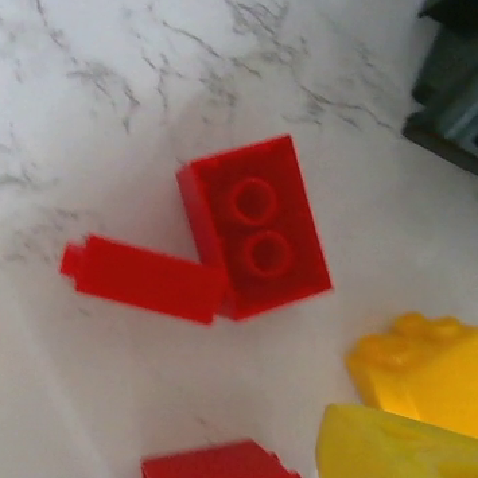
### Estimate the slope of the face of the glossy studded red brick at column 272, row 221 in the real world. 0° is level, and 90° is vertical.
5 deg

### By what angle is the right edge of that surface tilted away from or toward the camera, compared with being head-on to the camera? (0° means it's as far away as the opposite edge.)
away from the camera by 19 deg

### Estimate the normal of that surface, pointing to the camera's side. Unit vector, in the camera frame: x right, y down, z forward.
x=0.26, y=-0.03, z=-0.96

